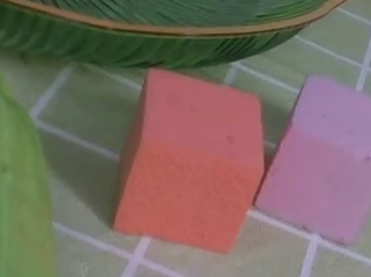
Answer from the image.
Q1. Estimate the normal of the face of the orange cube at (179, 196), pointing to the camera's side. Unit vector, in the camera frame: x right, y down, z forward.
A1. [-0.06, 0.59, -0.80]

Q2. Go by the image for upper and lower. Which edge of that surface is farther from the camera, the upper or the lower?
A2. Lower

